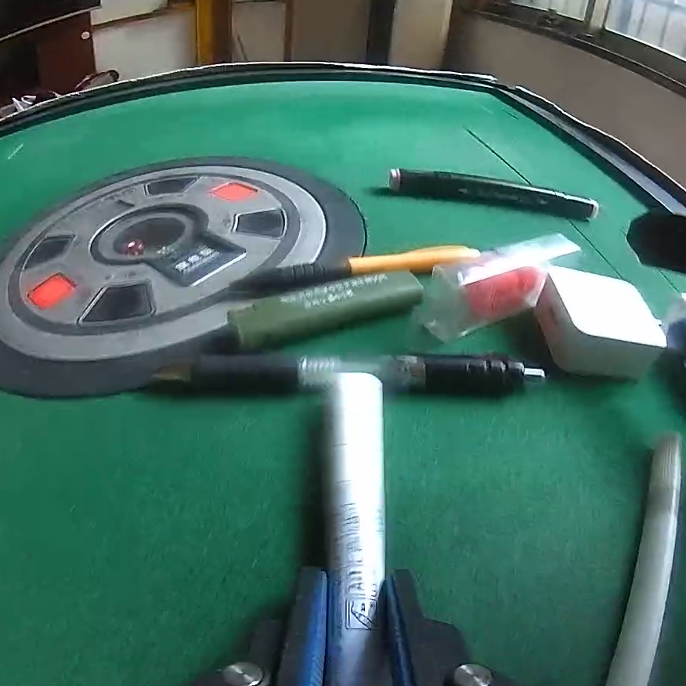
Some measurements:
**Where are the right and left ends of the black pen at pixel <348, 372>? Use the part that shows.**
<544, 378> and <151, 375>

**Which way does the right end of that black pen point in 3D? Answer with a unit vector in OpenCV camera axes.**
[1.00, 0.01, 0.03]

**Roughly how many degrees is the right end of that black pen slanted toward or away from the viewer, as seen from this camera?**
Away by 3 deg.

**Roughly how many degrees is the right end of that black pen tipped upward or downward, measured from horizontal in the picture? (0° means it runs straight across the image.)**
0 deg.

